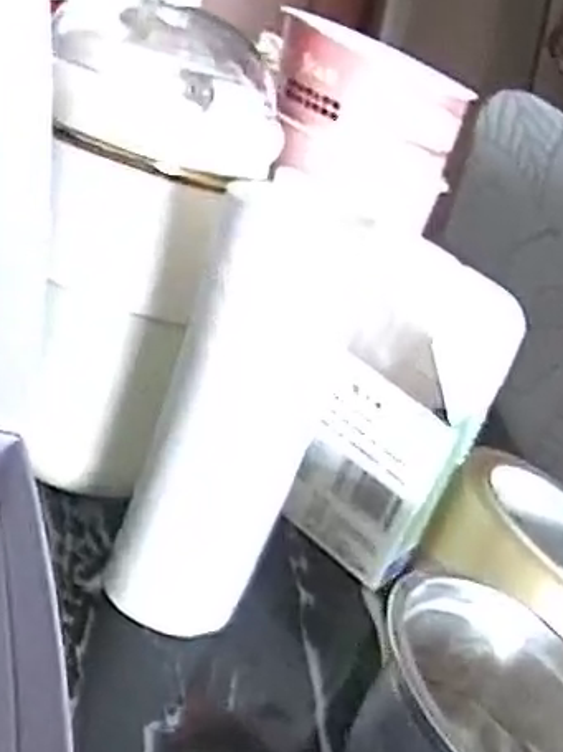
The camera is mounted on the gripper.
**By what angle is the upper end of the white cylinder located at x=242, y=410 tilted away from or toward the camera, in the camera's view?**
toward by 24°

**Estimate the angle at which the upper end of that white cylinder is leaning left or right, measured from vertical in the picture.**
right by 19°

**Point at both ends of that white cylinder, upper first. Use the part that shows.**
x=310, y=185 and x=155, y=631

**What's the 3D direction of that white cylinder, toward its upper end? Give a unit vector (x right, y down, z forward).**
x=0.36, y=-0.87, z=-0.34

